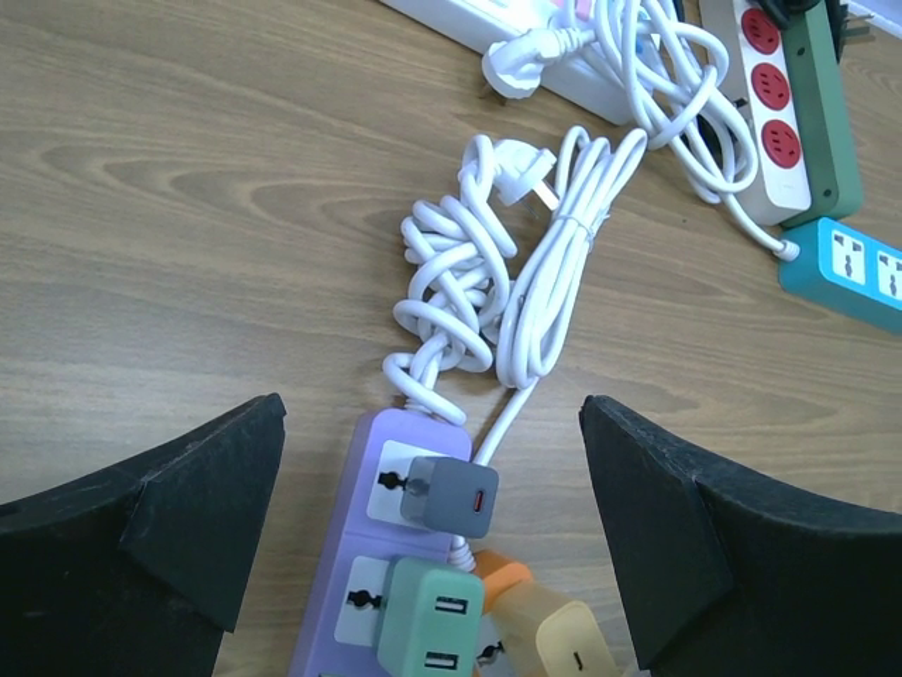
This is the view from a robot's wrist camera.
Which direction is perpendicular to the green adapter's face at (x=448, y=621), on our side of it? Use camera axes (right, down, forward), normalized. (0.30, -0.17, -0.94)
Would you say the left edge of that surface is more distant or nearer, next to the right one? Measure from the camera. nearer
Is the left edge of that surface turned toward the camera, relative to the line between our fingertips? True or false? true
